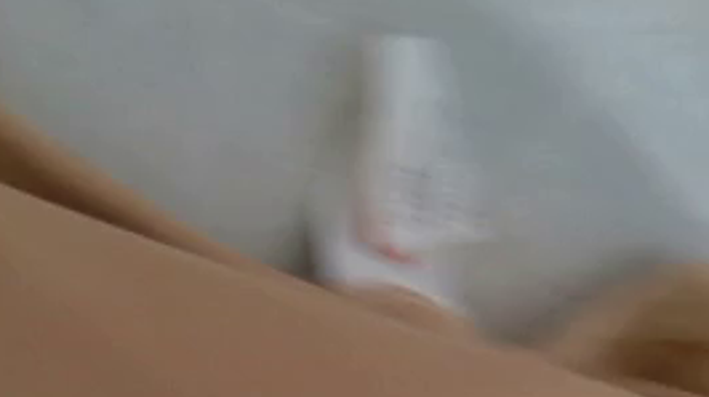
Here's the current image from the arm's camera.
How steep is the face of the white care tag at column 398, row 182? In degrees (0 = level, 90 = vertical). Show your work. Normal (right, down, forward): (0.63, 0.14, -0.77)
Up: (0.63, 0.13, -0.77)
Result: 0 degrees
